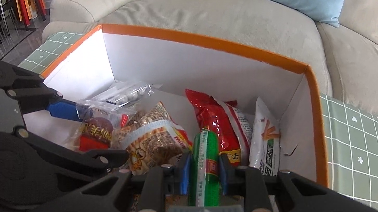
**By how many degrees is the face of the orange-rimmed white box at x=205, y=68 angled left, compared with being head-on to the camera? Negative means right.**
19

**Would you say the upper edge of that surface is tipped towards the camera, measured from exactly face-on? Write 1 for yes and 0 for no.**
1

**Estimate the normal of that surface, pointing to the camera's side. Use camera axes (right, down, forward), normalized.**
[-0.31, 0.71, -0.63]

